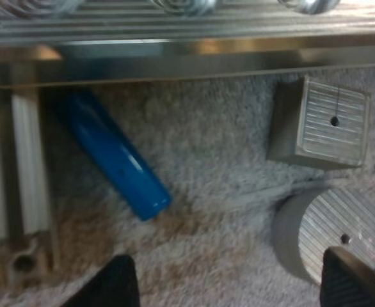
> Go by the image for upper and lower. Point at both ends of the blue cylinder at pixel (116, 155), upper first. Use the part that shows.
(69, 94) and (159, 212)
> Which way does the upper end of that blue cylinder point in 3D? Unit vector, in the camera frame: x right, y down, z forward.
(-0.60, -0.80, 0.04)
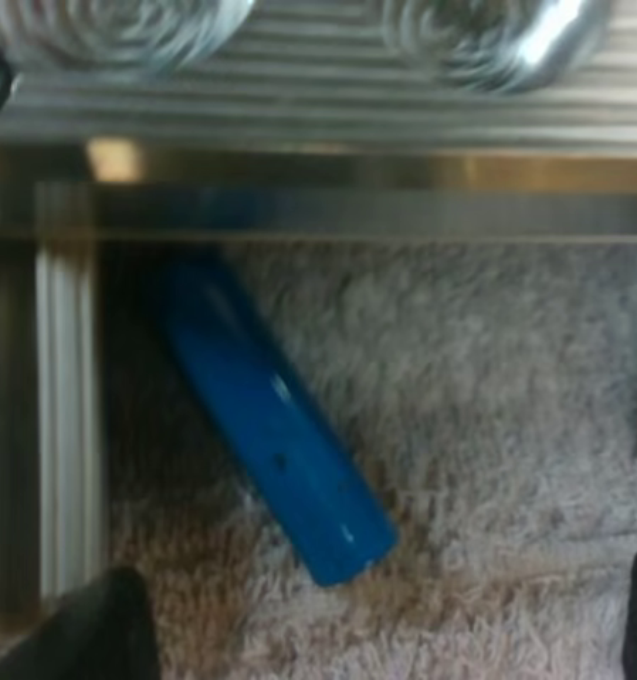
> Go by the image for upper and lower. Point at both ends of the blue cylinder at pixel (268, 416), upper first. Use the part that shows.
(174, 262) and (362, 571)
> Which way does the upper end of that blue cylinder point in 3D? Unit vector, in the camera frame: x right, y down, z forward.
(-0.52, -0.85, 0.08)
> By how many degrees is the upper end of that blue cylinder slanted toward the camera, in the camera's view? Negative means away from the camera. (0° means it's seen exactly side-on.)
-2
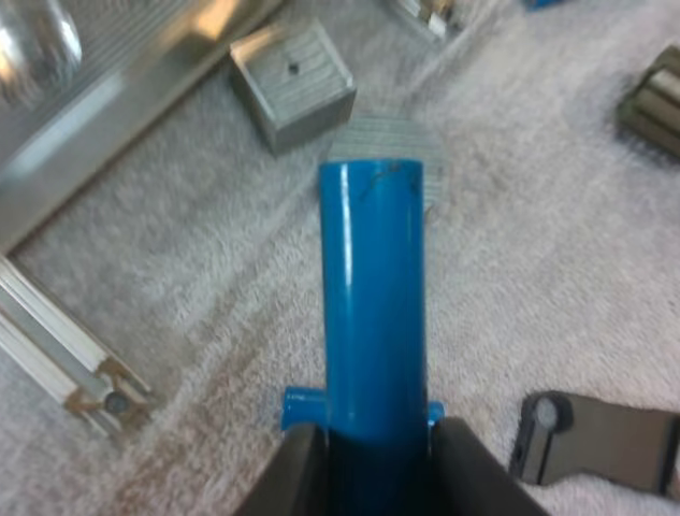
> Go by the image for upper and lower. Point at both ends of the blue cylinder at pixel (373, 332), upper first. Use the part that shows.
(366, 161) and (380, 515)
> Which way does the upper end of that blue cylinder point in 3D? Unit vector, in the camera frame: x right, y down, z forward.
(-0.04, -1.00, -0.05)
